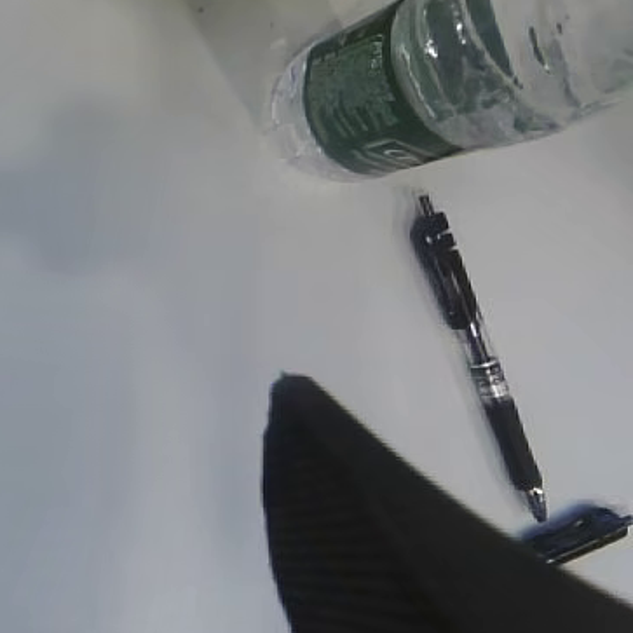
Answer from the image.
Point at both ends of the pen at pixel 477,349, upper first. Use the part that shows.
418,195 and 541,520
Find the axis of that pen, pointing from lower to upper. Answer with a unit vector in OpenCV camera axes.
x=-0.32, y=-0.92, z=-0.22
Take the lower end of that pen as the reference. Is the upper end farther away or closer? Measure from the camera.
closer
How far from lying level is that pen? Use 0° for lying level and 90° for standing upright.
1 deg
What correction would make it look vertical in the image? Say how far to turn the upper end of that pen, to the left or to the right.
turn it right by 21 deg
